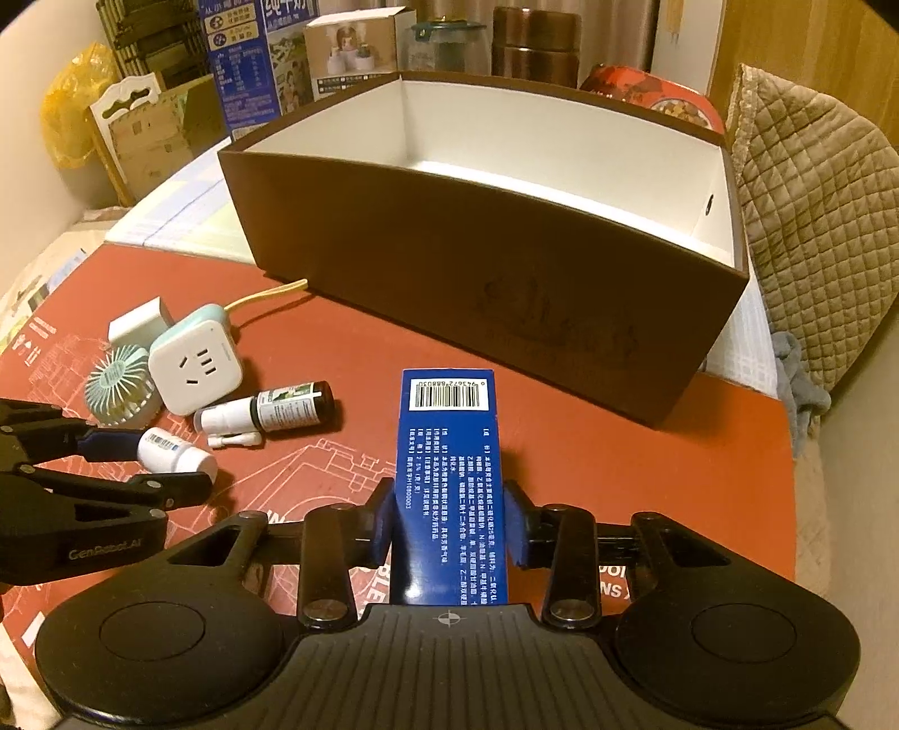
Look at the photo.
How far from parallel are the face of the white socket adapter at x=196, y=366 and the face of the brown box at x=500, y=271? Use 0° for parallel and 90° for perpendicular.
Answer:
71°
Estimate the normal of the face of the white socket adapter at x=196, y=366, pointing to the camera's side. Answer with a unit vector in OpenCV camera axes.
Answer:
x=0.41, y=0.06, z=-0.91
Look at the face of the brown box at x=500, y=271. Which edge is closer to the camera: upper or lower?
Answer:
The upper edge
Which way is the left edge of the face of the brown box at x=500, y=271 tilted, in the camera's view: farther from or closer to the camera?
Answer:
Farther from the camera
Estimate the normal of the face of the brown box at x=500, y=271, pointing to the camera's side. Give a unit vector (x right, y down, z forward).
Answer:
x=-0.48, y=0.70, z=-0.52
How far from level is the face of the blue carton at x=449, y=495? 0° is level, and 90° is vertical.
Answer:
2°
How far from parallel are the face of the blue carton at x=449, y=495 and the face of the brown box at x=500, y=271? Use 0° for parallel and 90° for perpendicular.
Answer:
88°
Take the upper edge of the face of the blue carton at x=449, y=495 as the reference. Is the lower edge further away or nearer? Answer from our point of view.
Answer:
Nearer
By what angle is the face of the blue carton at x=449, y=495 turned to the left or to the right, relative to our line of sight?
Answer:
To the left by 1°
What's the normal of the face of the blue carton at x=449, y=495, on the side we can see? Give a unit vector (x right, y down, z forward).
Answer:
x=-0.01, y=-0.64, z=-0.77
